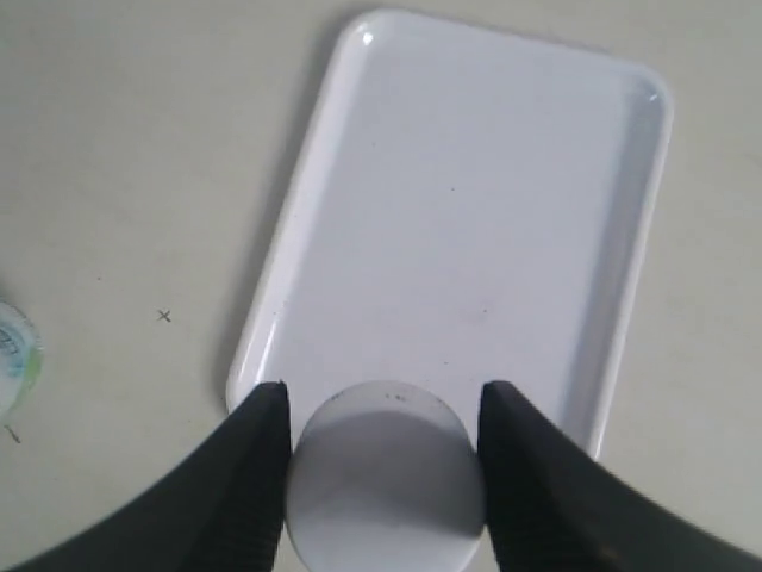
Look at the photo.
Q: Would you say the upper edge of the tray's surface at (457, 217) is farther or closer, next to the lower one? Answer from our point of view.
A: Farther
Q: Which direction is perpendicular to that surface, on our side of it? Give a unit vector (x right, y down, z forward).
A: (-0.07, -0.13, -0.99)
